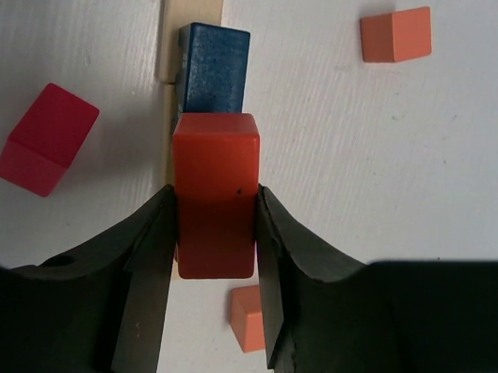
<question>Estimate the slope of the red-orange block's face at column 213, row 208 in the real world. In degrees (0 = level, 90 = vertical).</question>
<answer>17 degrees.</answer>
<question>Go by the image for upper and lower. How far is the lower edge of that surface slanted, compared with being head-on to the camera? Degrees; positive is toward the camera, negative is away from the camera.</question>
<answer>-30</answer>
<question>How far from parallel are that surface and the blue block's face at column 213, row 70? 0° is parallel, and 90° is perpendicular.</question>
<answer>18 degrees.</answer>
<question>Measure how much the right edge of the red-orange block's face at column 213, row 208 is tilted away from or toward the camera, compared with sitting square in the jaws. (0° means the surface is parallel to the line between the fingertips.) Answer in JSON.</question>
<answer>{"direction": "away", "degrees": 3}</answer>
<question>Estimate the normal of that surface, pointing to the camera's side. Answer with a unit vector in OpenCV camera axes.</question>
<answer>x=0.10, y=0.44, z=-0.89</answer>
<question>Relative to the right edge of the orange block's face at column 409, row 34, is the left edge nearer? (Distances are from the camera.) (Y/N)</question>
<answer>Y</answer>
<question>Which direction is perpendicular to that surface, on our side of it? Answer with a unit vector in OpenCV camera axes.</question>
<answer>x=0.34, y=0.31, z=-0.89</answer>
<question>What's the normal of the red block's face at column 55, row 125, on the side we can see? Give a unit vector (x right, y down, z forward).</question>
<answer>x=0.62, y=-0.39, z=-0.68</answer>
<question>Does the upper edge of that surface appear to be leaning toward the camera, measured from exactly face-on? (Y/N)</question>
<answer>N</answer>
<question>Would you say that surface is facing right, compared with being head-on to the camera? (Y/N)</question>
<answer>Y</answer>
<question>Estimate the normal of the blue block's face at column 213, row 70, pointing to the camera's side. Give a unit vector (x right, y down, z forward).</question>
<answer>x=0.38, y=0.30, z=-0.87</answer>
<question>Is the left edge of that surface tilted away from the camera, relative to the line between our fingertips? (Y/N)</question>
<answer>N</answer>
